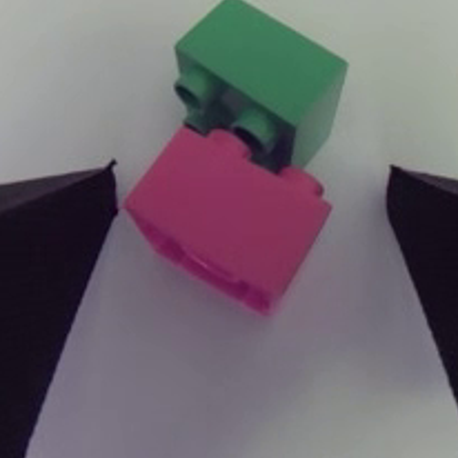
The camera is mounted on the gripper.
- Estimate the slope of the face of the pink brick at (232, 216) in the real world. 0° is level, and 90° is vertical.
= 5°
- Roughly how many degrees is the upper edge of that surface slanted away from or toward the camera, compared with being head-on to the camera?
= away by 14°
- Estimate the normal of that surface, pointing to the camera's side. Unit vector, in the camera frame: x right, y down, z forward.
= [-0.07, -0.22, -0.97]
